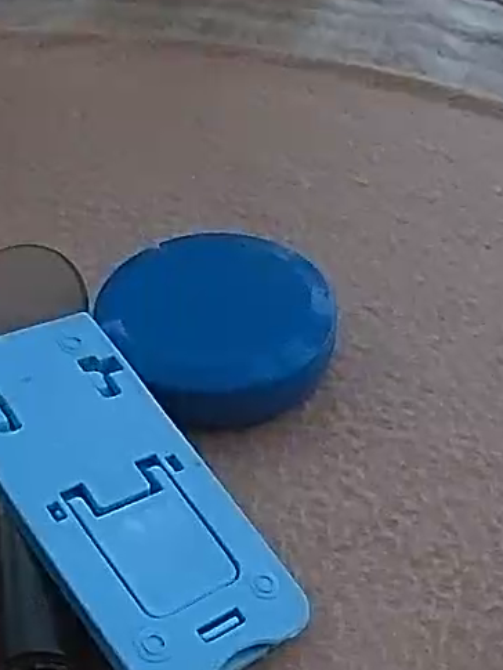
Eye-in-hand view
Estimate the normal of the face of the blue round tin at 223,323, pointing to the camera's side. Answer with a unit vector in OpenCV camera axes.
[0.03, -0.68, -0.73]
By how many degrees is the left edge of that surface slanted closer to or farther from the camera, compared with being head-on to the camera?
0 degrees.
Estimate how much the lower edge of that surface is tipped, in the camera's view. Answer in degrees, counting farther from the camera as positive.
-44
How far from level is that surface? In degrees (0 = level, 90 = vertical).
2 degrees.
